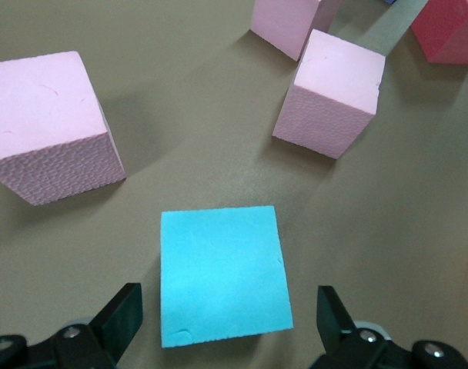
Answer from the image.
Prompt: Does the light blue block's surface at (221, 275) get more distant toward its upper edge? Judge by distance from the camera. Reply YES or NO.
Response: YES

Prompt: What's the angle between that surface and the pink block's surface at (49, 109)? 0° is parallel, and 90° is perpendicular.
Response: 1 degree.

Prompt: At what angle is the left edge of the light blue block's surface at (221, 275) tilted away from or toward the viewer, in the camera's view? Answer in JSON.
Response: {"direction": "toward", "degrees": 5}

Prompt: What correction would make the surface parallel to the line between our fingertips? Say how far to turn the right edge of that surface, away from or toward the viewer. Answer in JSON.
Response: {"turn": "toward", "degrees": 10}

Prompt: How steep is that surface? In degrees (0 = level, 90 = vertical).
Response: 1 degree.

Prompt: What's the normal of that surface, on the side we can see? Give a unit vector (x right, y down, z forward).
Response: (0.13, -0.43, -0.90)

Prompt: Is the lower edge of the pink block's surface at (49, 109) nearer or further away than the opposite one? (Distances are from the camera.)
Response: Nearer.

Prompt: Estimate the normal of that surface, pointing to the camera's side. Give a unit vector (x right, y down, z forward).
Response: (0.14, -0.41, -0.90)

